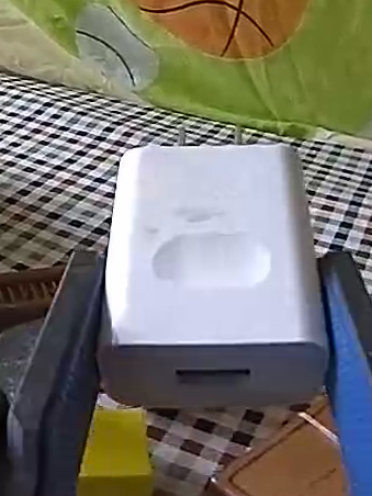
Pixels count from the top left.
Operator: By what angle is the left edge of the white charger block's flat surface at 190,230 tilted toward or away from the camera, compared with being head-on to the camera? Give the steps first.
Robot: Normal (right, down, forward): [-0.05, -0.59, -0.81]
Result: 3° away
